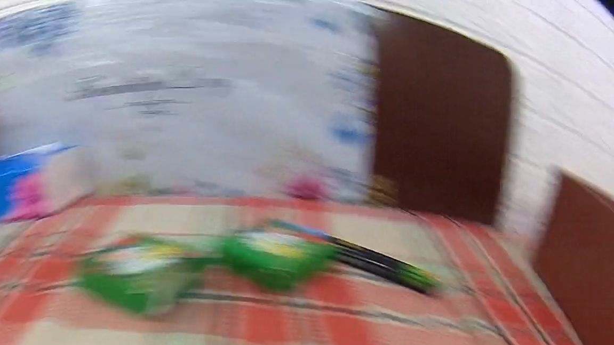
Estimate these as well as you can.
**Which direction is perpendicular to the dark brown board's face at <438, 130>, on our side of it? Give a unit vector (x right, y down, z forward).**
x=0.14, y=0.17, z=-0.98

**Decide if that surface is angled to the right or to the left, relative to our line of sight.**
Right.

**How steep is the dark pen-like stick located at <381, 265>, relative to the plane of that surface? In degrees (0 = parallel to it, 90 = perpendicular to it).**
26°.

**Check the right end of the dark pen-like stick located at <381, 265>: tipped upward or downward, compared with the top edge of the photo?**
Down.

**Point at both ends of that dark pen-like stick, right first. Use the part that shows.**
<436, 288> and <325, 245>

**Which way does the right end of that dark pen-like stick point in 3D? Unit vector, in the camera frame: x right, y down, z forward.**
x=0.94, y=0.22, z=-0.27

